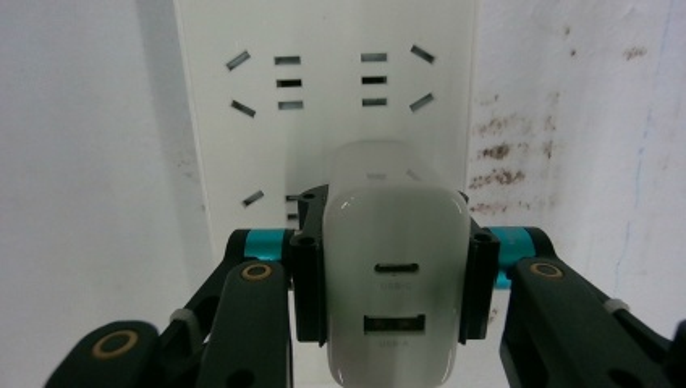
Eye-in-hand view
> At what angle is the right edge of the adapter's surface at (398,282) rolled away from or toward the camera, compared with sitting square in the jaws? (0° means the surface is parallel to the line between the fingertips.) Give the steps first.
Normal (right, down, forward): (0.01, 0.28, -0.96)
Line between the fingertips: (1.00, 0.01, 0.01)
Result: 0 degrees
